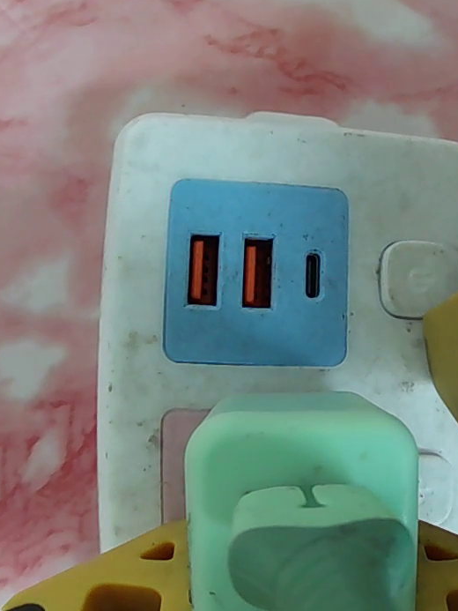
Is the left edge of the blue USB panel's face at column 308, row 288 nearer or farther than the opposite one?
nearer
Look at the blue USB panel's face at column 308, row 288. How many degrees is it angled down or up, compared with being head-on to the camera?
7° up
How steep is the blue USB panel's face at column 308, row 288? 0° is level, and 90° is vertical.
0°
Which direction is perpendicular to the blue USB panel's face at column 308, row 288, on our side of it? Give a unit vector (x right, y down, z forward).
x=0.09, y=-0.10, z=-0.99
